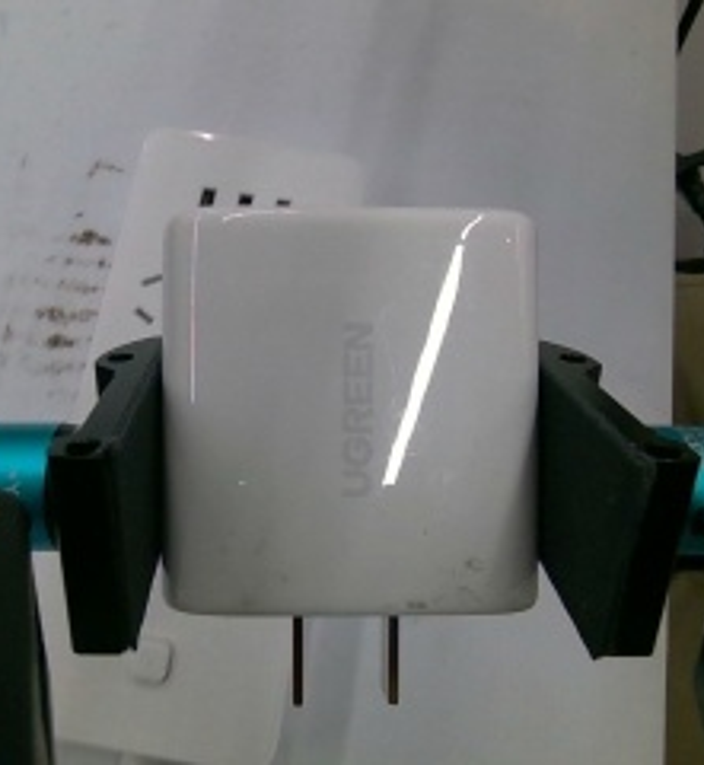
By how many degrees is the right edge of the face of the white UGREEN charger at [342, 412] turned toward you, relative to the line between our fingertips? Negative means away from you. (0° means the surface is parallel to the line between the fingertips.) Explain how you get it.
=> Normal (right, down, forward): x=0.11, y=-0.01, z=-0.99
Line between the fingertips: x=0.99, y=0.01, z=0.11
Result: 0
